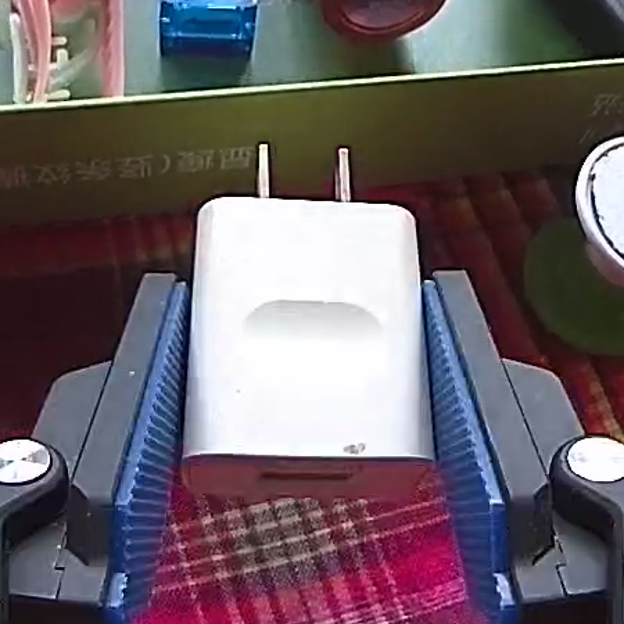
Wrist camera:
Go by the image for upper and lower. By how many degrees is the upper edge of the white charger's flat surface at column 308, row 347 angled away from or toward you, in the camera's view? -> Away by 23 deg
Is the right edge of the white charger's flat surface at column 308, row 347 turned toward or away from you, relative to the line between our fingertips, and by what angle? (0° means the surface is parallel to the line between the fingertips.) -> Away by 3 deg
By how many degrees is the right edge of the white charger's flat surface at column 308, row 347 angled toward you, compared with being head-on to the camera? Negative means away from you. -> -5
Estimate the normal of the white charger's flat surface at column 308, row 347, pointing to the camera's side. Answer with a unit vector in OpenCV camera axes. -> (0.09, -0.43, -0.90)
